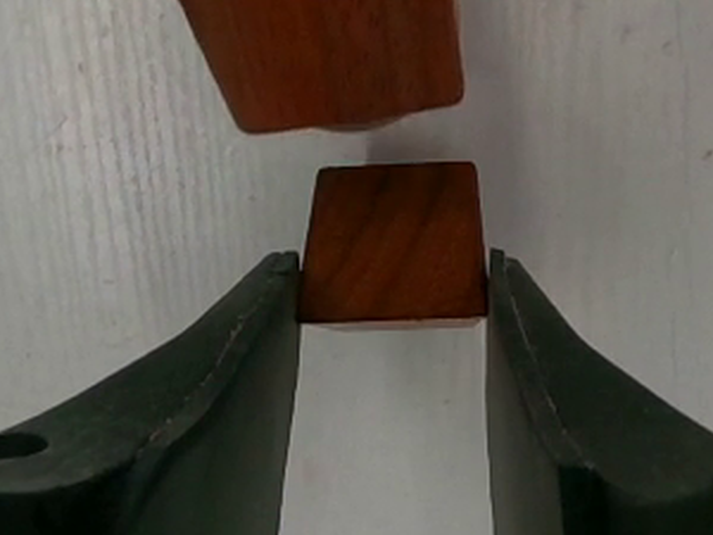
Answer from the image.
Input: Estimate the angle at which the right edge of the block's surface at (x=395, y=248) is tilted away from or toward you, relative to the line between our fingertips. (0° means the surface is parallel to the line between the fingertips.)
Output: 0 degrees.
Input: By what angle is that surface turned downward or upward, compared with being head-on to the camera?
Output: Up by 48 degrees.
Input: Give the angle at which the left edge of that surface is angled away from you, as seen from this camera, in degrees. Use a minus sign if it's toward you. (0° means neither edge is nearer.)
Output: 2
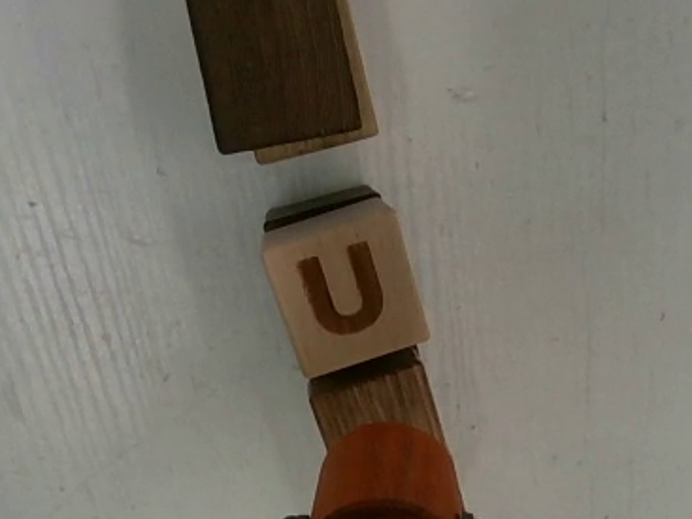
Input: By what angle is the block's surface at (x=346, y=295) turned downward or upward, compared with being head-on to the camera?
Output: Down by 11 degrees.
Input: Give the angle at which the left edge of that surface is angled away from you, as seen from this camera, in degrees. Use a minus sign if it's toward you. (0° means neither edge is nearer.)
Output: -3
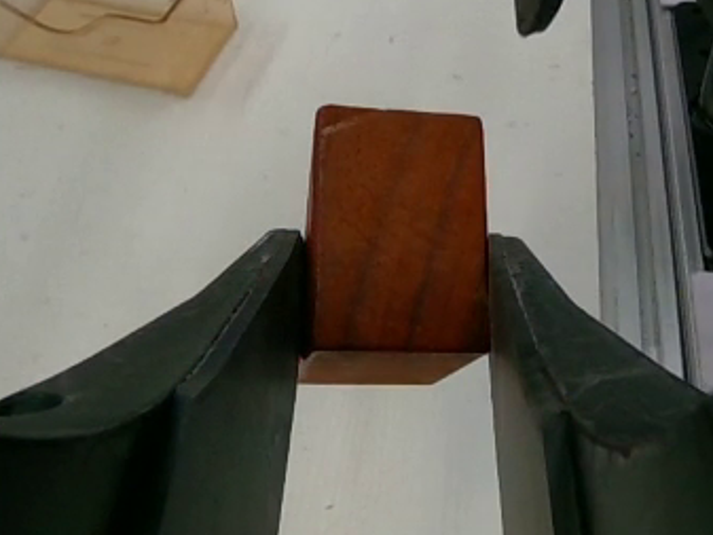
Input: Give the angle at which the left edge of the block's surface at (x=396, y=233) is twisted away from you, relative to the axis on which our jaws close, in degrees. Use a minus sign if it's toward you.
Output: -9
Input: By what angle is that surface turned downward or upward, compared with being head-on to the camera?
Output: Up by 17 degrees.
